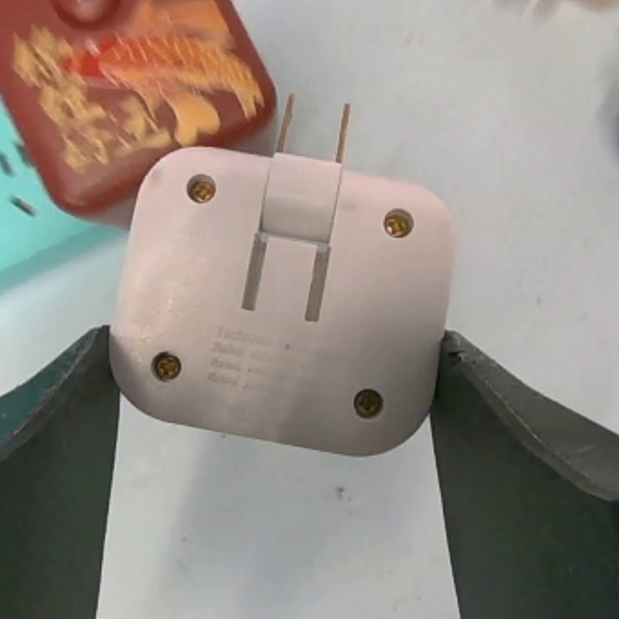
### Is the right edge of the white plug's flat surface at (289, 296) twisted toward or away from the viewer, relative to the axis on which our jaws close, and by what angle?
0 degrees

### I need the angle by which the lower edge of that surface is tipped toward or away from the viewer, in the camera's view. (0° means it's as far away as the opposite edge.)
toward the viewer by 6 degrees

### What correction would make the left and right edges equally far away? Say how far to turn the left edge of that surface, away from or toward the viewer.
0 degrees

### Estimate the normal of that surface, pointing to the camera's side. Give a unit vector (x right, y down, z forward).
(0.02, -0.09, -1.00)

